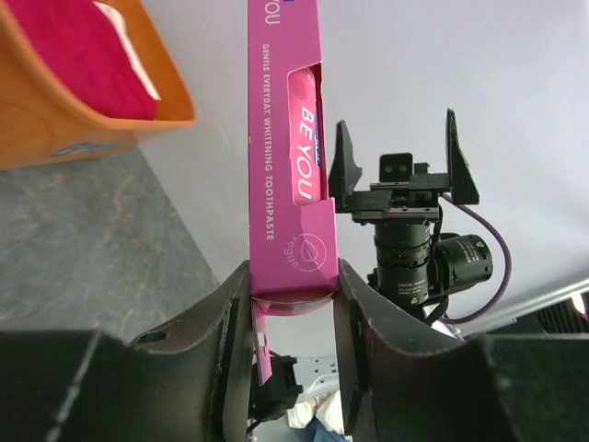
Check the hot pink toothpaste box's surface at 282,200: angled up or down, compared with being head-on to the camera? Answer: up
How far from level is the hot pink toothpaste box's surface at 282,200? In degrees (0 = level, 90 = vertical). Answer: 78 degrees
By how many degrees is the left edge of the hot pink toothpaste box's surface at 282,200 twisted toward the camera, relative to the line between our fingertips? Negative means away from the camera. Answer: -3
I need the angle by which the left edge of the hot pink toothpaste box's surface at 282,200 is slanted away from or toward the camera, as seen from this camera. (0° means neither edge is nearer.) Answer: 7 degrees away
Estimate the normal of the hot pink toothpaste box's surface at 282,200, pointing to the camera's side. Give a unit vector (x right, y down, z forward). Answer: x=-0.08, y=-0.29, z=-0.95
